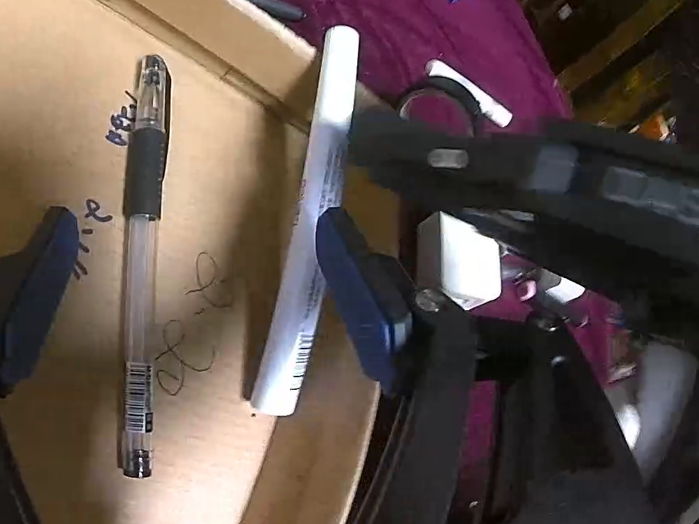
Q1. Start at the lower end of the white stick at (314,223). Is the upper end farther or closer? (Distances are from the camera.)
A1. Farther

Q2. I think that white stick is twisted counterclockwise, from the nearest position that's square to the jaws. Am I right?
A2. No

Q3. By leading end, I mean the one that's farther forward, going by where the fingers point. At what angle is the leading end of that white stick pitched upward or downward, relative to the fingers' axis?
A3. 51° upward

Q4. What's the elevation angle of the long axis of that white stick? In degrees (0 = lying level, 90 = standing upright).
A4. 16°

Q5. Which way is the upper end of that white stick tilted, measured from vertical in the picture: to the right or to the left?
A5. To the right

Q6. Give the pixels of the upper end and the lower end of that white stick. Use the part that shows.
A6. (341,26) and (267,414)

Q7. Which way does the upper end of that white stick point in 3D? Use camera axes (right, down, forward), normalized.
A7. x=0.16, y=-0.98, z=0.10

